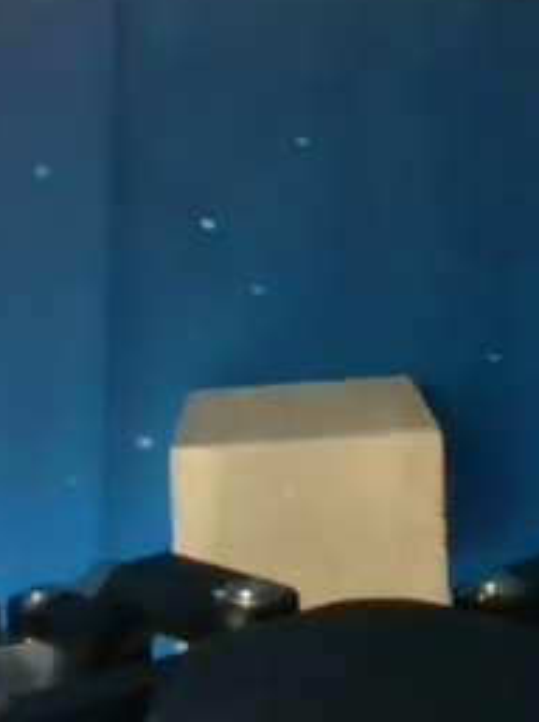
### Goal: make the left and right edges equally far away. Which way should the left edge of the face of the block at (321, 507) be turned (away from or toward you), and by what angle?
turn it 4 deg away from me

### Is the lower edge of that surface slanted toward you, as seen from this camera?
no

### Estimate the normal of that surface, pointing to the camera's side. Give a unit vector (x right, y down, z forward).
[0.02, 0.20, -0.98]

